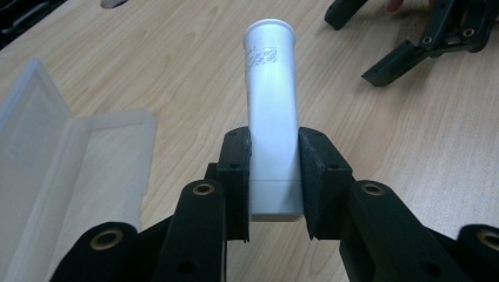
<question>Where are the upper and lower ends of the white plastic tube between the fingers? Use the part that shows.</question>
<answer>(269, 19) and (278, 220)</answer>
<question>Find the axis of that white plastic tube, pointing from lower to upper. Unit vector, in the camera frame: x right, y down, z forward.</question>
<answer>x=-0.01, y=-0.94, z=0.33</answer>
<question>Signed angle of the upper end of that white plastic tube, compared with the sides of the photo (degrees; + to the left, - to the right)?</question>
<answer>3</answer>
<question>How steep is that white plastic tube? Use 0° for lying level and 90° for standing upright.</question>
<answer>11°.</answer>
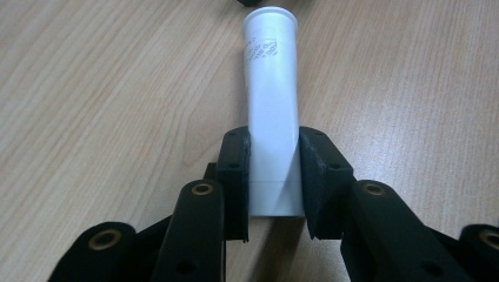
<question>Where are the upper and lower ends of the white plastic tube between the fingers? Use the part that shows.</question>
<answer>(269, 7) and (277, 215)</answer>
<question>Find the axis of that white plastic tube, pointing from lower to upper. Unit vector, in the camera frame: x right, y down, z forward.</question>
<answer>x=-0.02, y=-0.98, z=0.20</answer>
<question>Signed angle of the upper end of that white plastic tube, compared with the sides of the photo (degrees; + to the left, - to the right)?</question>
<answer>2</answer>
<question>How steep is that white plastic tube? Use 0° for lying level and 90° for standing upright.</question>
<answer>10°.</answer>
